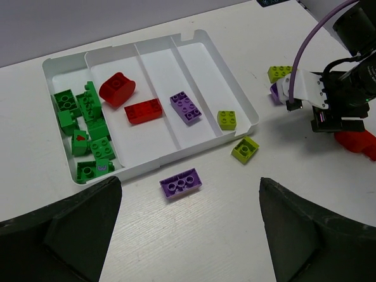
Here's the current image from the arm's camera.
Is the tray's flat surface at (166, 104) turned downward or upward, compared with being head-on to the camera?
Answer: Upward.
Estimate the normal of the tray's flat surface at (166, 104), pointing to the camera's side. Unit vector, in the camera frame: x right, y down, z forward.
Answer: x=0.08, y=-0.47, z=-0.88
